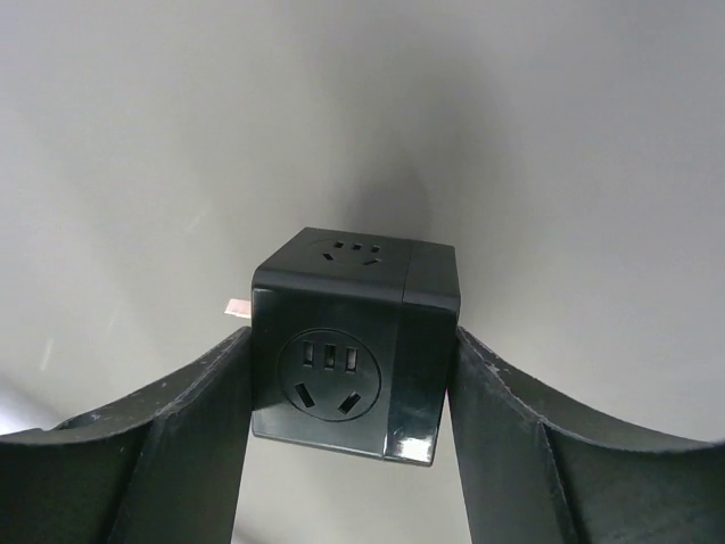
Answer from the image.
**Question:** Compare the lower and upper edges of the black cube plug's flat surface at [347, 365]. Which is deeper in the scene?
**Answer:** lower

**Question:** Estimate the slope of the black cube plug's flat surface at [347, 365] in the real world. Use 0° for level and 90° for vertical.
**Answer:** 10°

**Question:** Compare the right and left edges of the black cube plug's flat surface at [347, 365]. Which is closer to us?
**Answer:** right

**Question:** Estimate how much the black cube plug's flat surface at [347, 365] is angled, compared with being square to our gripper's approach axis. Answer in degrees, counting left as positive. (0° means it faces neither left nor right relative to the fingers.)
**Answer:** 12

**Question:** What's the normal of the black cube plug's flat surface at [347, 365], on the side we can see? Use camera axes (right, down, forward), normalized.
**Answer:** (-0.16, 0.25, -0.95)

